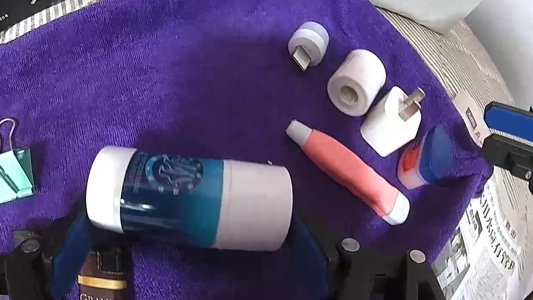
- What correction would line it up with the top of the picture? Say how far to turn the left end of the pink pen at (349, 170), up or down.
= Turn it down by 38 degrees.
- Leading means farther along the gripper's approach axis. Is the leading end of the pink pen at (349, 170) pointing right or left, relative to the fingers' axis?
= Left.
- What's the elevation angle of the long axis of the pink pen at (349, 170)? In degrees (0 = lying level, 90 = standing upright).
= 1 degree.
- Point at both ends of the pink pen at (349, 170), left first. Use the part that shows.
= (289, 125) and (407, 218)
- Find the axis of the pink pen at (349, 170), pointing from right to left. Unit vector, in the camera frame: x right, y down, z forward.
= [-0.81, -0.58, 0.00]
